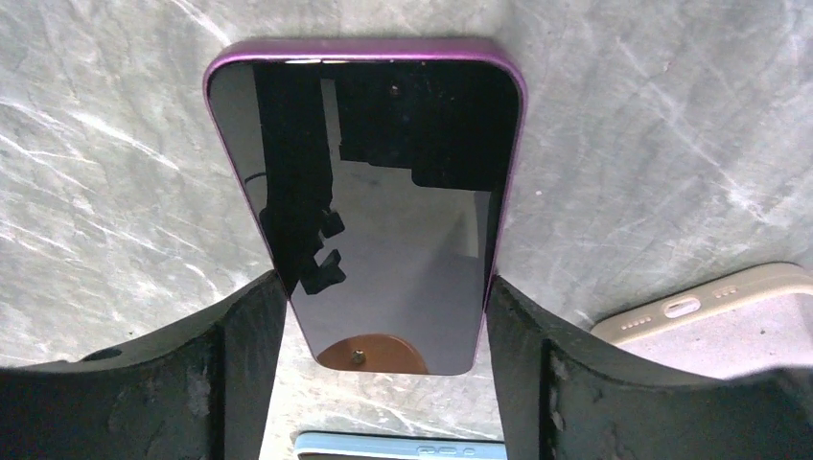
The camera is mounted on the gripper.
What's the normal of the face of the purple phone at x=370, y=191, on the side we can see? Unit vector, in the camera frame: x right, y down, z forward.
[-0.05, 0.71, -0.70]

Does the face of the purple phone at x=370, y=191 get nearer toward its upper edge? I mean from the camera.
Yep

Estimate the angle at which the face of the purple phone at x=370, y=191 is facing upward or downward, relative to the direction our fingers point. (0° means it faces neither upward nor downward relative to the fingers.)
Up by 5°

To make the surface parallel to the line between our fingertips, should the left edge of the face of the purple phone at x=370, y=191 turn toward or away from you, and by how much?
Turn it toward me by 2°

